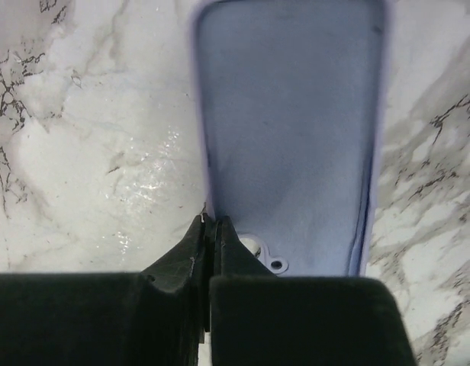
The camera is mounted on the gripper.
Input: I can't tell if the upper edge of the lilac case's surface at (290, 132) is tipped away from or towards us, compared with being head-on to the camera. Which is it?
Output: Towards.
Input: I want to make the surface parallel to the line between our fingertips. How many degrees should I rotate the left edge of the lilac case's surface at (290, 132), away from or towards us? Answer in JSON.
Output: {"turn": "towards", "degrees": 3}
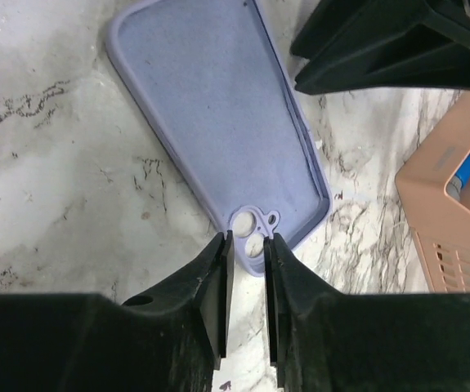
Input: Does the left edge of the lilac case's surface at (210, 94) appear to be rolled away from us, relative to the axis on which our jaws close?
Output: No.
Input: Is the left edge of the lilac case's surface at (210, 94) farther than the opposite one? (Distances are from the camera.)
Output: No.
